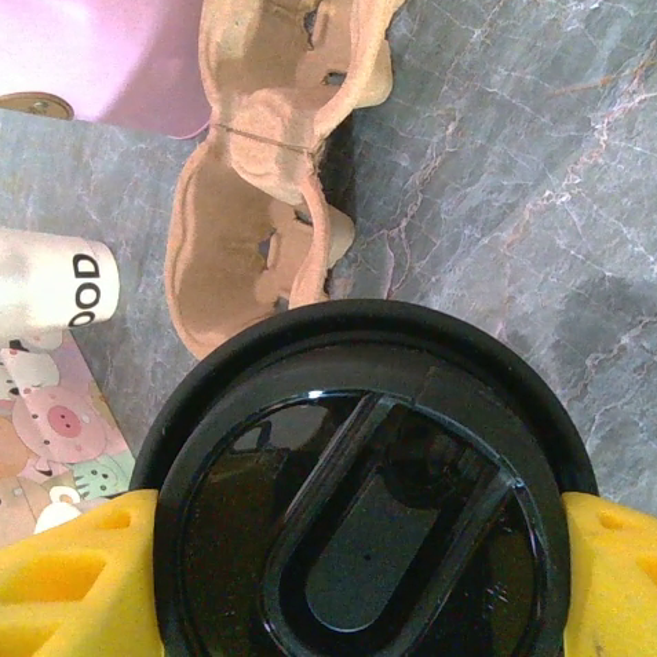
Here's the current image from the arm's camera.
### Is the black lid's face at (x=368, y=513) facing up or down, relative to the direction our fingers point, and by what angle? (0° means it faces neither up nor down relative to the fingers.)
24 deg up

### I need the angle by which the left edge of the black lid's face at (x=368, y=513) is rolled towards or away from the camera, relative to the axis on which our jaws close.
3 deg away from the camera

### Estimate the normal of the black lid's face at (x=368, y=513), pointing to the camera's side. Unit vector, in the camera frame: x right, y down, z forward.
(-0.13, 0.05, -0.99)

